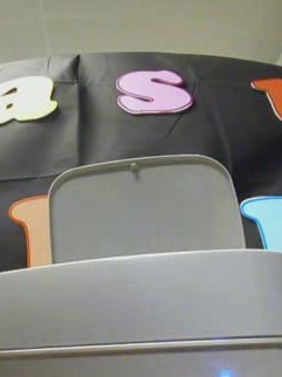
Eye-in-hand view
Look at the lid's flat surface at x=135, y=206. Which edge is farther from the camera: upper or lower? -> The upper edge
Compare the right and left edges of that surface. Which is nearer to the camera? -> The right edge
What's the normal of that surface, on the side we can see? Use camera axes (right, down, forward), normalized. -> (-0.17, -0.38, -0.91)
